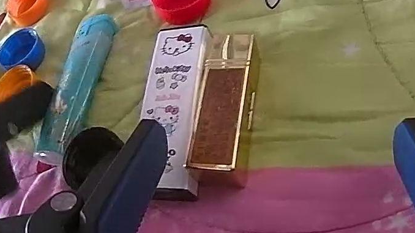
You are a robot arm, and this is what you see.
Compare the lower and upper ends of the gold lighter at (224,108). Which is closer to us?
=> The lower end
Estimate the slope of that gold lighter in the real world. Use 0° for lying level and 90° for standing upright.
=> 3°
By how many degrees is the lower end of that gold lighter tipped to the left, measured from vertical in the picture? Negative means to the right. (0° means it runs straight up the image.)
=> 8
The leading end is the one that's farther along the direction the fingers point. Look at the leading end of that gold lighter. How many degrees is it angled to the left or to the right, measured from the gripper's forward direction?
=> 3° to the right
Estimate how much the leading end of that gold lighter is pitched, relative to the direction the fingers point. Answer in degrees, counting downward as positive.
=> -37
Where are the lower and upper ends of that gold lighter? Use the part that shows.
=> (214,184) and (234,32)
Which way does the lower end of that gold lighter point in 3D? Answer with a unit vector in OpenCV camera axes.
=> (-0.14, 0.91, -0.39)
